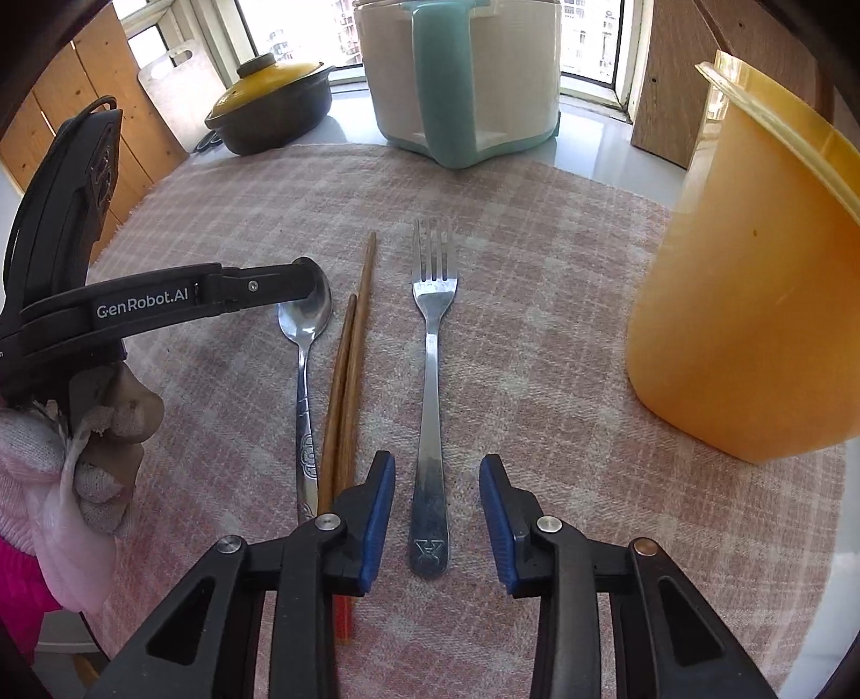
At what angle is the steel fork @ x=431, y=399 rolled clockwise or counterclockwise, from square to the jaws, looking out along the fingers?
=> CW by 1 degree.
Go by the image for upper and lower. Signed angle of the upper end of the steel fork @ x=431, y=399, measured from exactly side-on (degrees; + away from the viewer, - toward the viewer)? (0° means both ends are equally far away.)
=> 25
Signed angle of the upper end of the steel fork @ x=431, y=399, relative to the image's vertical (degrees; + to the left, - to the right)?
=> -1
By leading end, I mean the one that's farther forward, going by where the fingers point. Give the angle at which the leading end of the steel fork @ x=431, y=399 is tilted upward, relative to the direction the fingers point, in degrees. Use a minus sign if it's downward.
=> 52
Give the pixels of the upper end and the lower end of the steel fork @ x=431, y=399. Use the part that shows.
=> x=435, y=219 and x=427, y=578
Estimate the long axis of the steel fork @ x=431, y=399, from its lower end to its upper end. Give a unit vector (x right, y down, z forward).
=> (0.02, -0.89, 0.45)
